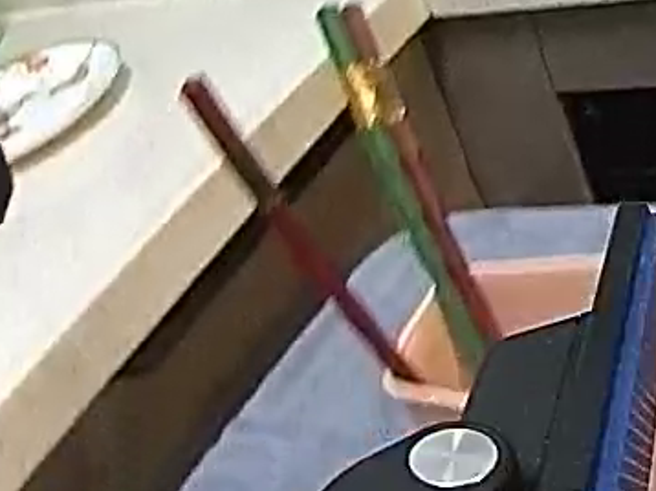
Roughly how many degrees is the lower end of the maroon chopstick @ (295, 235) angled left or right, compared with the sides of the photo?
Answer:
37 degrees right.
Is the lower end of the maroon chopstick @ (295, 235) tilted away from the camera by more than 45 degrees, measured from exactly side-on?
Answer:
No.
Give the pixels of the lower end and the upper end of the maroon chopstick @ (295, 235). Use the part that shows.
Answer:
(413, 385) and (185, 79)
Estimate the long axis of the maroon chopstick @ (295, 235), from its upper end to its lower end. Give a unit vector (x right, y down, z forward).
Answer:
[0.55, 0.73, 0.41]
